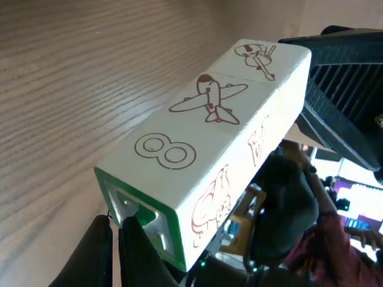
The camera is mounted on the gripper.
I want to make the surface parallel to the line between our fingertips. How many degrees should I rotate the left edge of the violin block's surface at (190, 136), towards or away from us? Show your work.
Normal (right, down, forward): [0.03, -0.70, -0.71]
Line between the fingertips: [0.97, 0.00, 0.23]
Result: Turn it 8° towards us
